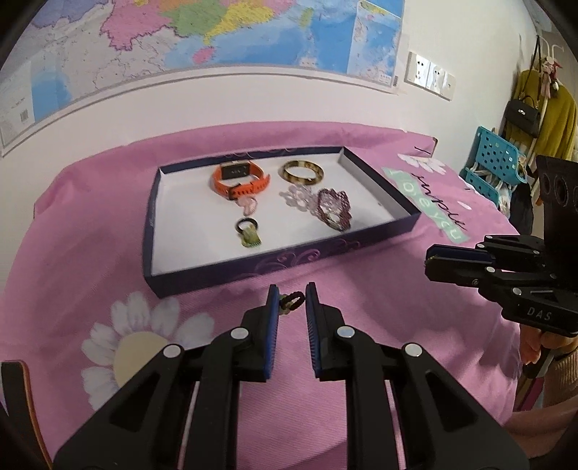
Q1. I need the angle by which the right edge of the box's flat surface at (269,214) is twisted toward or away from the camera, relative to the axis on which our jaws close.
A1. 6 degrees away from the camera.

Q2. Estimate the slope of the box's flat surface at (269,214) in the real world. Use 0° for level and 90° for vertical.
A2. 1 degree.

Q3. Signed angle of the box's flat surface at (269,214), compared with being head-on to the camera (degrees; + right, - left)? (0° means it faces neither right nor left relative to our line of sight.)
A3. 4

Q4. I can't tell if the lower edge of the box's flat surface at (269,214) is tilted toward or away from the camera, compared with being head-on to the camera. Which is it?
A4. Toward the camera.

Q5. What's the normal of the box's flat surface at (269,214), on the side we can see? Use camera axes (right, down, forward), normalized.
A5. x=0.11, y=-0.69, z=-0.71

